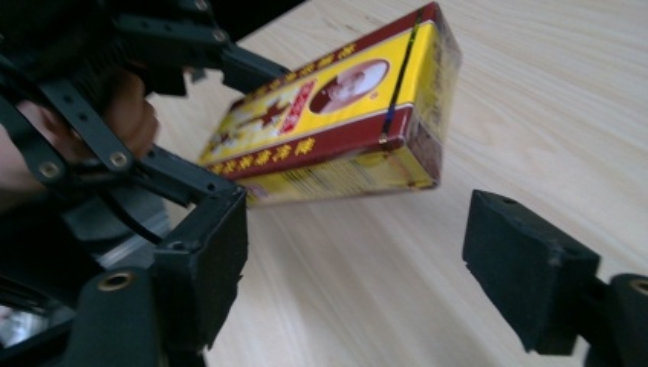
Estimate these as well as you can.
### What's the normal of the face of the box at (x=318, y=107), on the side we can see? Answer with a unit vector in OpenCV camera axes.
[-0.60, -0.48, -0.64]

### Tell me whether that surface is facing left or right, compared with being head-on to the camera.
Left.

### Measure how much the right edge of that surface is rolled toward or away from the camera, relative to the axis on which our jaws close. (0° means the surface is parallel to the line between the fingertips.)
Toward the camera by 37°.

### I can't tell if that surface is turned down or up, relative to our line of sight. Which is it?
Up.

